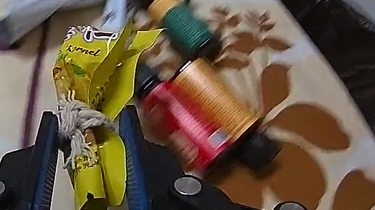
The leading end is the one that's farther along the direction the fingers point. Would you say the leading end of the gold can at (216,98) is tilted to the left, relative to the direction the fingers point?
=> Yes
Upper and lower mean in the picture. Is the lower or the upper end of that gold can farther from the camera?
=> Upper
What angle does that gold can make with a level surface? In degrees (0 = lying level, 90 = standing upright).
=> 1°
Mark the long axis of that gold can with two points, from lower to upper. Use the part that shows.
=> (247,132) and (184,64)
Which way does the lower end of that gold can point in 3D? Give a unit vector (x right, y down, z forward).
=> x=0.64, y=0.72, z=-0.26
